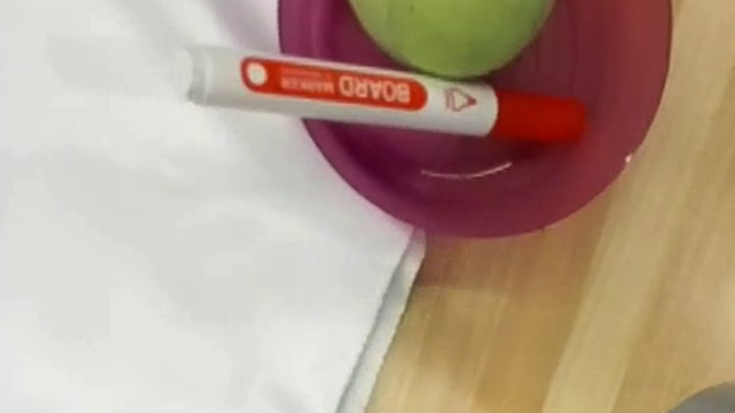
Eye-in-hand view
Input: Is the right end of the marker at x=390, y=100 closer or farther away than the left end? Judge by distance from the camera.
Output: Farther away.
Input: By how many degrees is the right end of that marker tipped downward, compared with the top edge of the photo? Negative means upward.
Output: 8
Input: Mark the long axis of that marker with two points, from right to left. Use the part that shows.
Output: x=584, y=125 and x=186, y=73
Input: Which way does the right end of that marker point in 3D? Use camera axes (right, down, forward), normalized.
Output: (0.87, 0.04, 0.49)
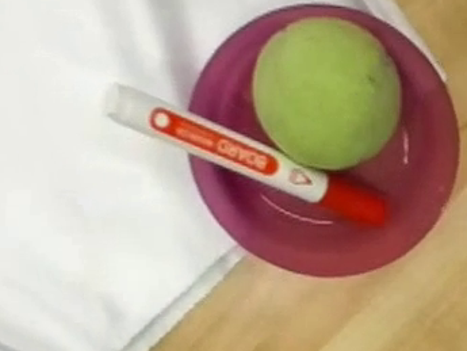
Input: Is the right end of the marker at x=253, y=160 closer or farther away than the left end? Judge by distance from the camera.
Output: Farther away.
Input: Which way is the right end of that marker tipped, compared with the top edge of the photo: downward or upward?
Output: Down.
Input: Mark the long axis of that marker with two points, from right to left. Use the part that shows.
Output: x=386, y=218 and x=106, y=97
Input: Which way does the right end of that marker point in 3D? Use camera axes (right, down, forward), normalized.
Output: (0.84, 0.33, 0.44)
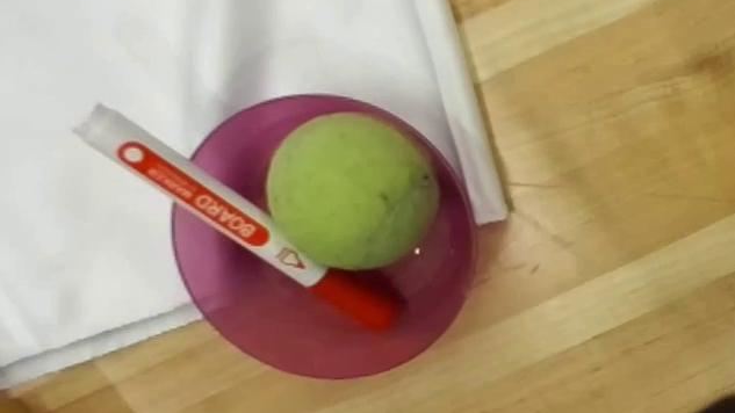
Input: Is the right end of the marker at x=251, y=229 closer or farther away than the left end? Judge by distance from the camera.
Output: Farther away.
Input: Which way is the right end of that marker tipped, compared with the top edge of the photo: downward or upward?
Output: Down.
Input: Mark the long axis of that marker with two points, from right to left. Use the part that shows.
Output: x=390, y=327 and x=88, y=115
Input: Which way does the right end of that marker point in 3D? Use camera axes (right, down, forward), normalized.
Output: (0.72, 0.62, 0.31)
